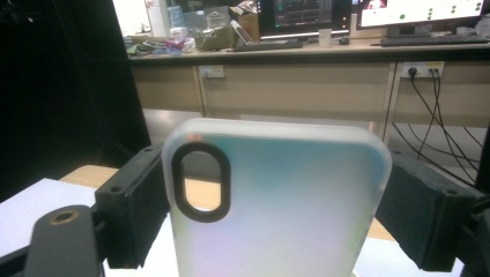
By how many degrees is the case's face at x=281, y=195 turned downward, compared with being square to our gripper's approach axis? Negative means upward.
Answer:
6
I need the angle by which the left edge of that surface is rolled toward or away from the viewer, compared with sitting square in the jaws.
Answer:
3° away from the viewer.
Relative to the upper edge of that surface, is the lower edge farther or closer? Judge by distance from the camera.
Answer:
Farther.
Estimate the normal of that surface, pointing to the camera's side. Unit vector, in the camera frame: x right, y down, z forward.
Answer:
[-0.04, 0.41, -0.91]
